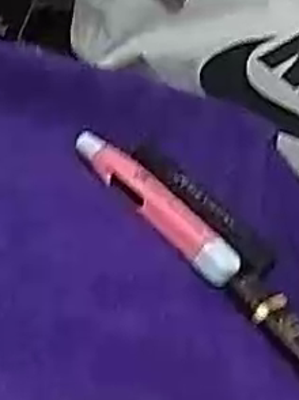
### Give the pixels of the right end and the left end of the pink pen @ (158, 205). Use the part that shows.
(234, 279) and (79, 135)

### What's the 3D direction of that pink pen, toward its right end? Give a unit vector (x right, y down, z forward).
(0.68, 0.63, -0.37)

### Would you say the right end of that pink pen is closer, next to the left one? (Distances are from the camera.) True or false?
true

